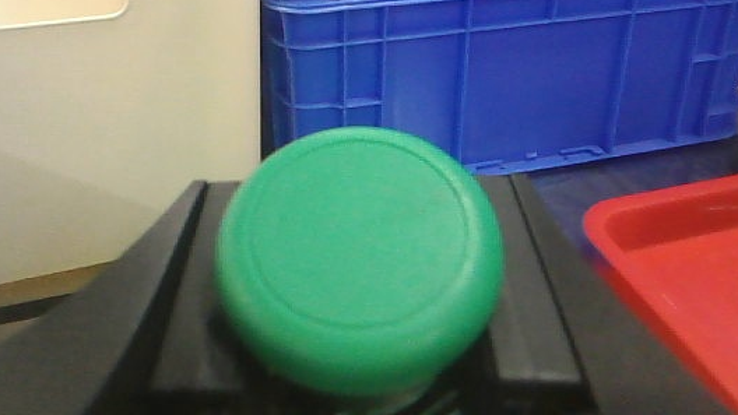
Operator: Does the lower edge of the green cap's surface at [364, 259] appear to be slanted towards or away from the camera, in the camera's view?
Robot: Towards
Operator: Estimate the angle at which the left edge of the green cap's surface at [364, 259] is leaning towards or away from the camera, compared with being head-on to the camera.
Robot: 1 deg away
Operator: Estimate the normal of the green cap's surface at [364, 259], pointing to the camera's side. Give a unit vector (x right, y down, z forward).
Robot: (-0.01, -0.61, -0.79)
